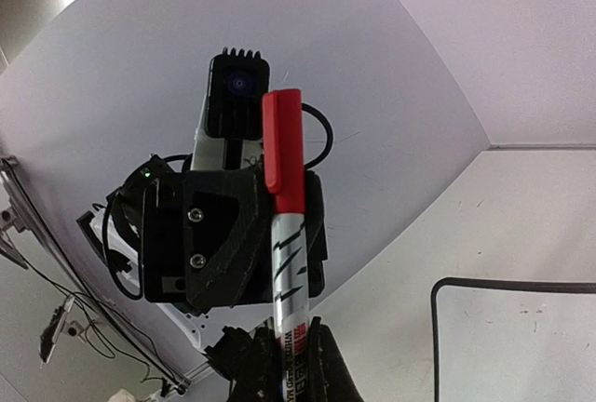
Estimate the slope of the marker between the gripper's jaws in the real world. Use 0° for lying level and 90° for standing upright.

49 deg.

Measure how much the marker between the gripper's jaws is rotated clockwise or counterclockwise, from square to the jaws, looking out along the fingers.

2 deg counterclockwise.

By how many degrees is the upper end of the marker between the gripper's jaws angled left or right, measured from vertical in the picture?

2 deg left.

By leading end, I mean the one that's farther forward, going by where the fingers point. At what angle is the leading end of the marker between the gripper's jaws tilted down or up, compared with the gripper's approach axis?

51 deg up.

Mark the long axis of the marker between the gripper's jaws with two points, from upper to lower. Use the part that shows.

[283, 89] and [295, 401]

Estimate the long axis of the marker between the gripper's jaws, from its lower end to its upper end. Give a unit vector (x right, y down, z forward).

(-0.04, -0.99, 0.14)

